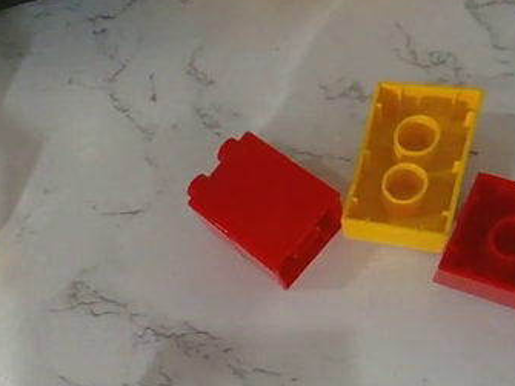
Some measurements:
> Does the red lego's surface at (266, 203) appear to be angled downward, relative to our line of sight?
no
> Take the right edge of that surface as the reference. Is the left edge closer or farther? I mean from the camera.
farther
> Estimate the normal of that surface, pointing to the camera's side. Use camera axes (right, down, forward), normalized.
(-0.18, -0.35, -0.92)
